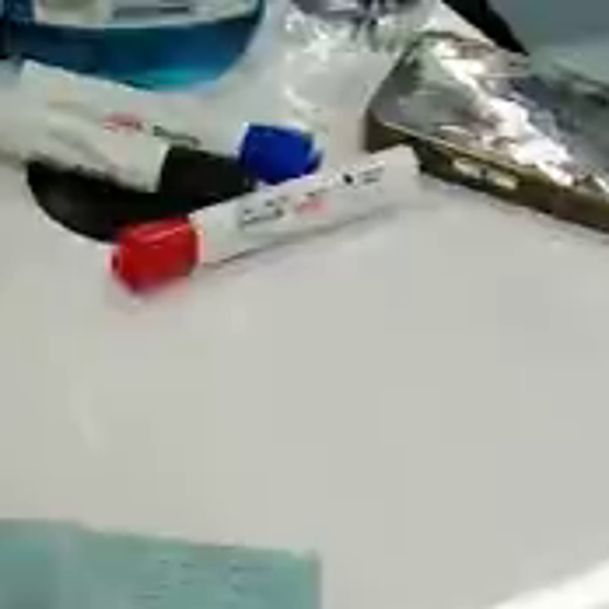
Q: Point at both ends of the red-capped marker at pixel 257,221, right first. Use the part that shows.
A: 417,172 and 113,267
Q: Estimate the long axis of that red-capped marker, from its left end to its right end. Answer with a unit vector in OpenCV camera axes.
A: [0.81, -0.18, 0.55]
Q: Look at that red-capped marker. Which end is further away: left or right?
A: Right.
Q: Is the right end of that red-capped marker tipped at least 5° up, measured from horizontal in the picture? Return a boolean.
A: True
